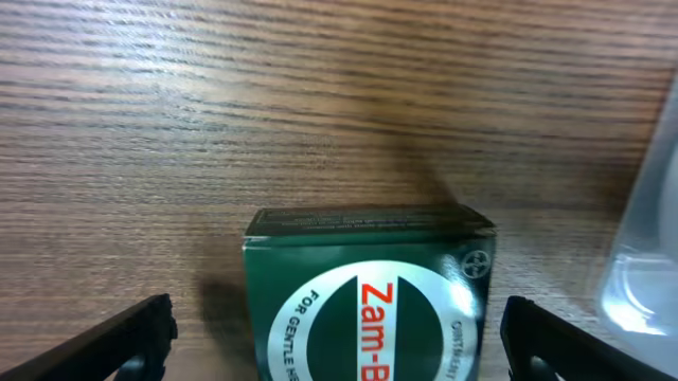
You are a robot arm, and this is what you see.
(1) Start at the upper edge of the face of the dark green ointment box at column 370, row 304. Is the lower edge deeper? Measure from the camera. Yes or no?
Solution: yes
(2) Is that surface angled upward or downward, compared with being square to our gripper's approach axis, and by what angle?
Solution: 10 deg up
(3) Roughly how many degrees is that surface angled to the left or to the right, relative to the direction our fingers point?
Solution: 2 deg right
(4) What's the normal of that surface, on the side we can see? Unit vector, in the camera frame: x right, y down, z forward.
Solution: (0.03, 0.27, -0.96)
